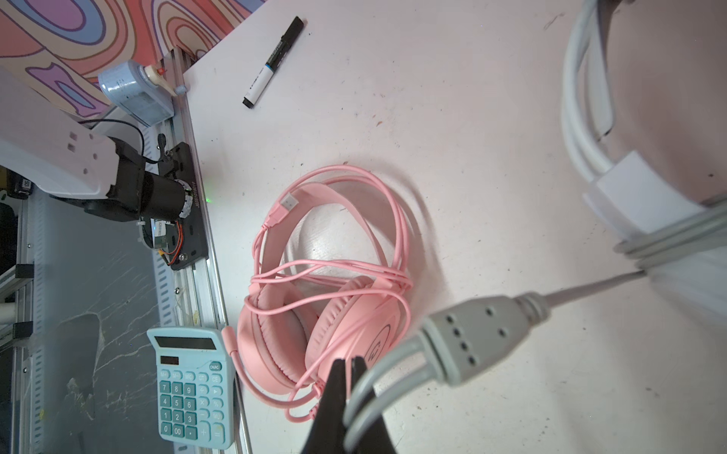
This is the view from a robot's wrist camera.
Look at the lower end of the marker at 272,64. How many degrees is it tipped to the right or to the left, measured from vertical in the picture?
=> left by 32 degrees
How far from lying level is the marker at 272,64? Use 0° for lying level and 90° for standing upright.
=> 0 degrees
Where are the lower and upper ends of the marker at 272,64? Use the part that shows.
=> 246,105 and 300,19
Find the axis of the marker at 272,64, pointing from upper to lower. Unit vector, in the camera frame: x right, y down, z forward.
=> [-0.61, 0.79, 0.06]
